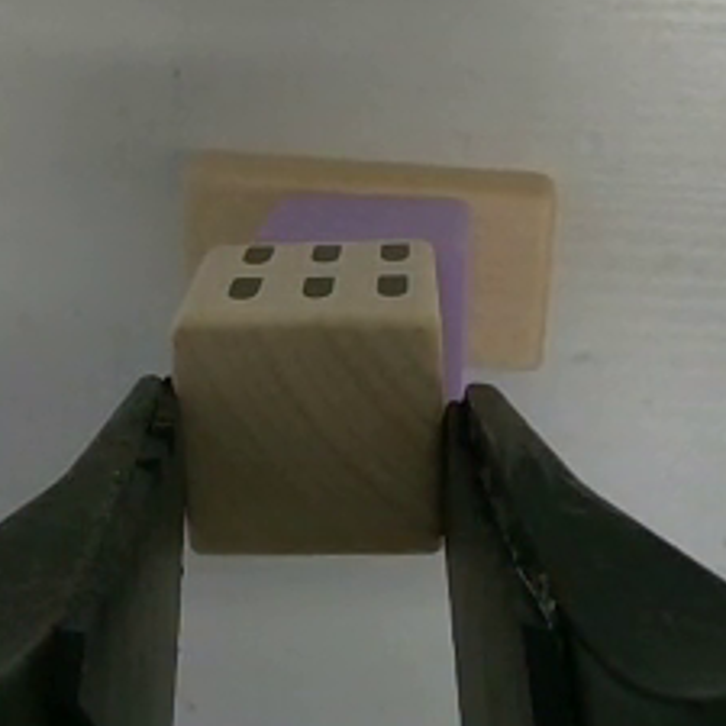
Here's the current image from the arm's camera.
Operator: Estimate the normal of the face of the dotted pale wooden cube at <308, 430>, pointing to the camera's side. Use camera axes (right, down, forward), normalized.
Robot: (-0.04, 0.41, -0.91)
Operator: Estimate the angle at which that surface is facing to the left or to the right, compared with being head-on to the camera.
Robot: 5° to the left
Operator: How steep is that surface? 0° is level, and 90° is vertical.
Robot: 5°
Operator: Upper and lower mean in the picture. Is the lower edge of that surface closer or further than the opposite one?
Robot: further
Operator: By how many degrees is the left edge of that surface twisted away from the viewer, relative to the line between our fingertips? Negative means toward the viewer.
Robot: 4
